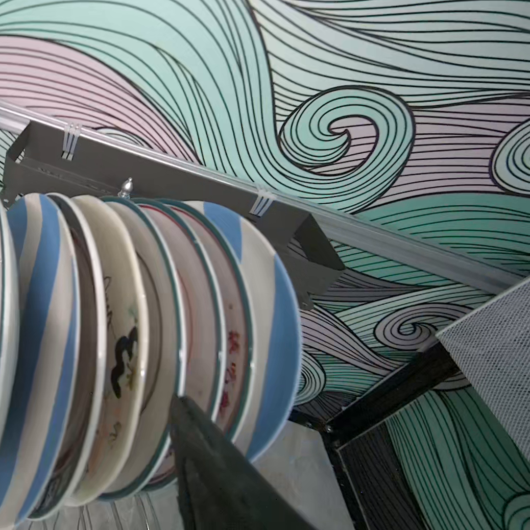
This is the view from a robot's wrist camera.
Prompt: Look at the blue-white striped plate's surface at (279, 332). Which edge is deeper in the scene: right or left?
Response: left

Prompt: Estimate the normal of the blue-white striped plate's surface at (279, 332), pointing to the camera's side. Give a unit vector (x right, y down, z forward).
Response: [-0.36, -0.20, -0.91]

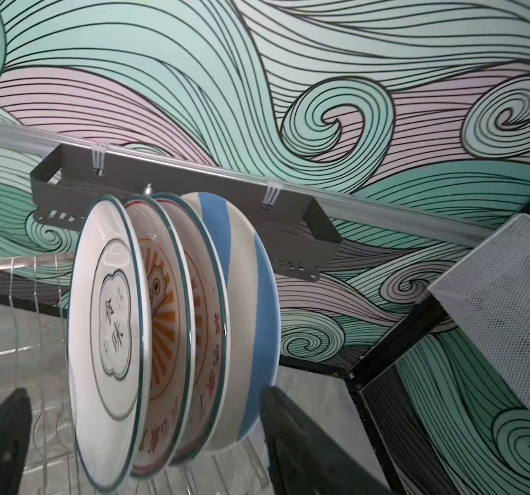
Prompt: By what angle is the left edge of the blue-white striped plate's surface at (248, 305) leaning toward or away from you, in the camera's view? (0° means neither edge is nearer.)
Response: away by 42 degrees

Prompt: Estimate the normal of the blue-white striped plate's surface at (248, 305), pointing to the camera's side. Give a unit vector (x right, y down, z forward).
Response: [-0.63, -0.10, -0.77]

